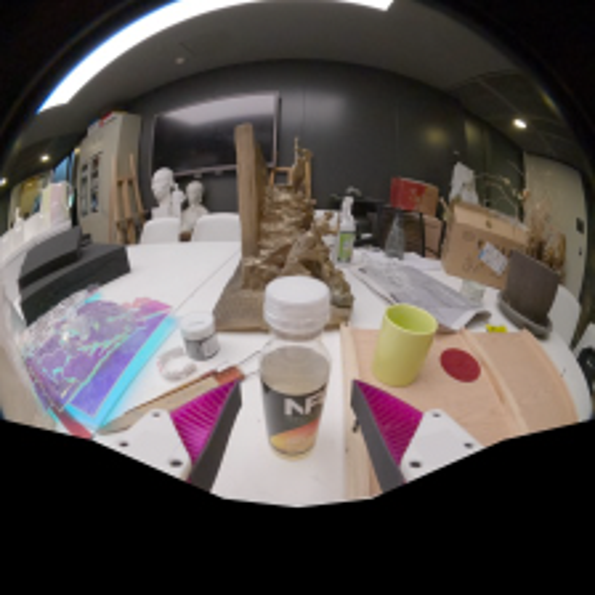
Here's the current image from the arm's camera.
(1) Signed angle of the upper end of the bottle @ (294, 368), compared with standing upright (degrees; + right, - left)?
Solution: 1
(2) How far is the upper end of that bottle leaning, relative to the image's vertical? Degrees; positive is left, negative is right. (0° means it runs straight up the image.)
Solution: -3
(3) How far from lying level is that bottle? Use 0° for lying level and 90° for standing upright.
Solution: 84 deg
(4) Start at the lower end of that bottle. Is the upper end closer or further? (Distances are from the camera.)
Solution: closer
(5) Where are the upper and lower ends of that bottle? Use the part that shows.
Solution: (299, 277) and (289, 458)
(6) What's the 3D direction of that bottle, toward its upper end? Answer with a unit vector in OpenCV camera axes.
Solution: [0.05, -0.93, -0.36]
